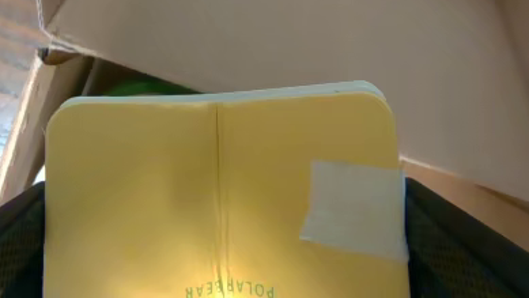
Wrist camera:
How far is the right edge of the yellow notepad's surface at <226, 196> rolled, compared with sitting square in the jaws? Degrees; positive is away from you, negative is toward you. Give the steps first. Normal (right, down, forward): [0.07, 0.11, -0.99]
Line between the fingertips: [1.00, 0.00, 0.07]
Result: 0
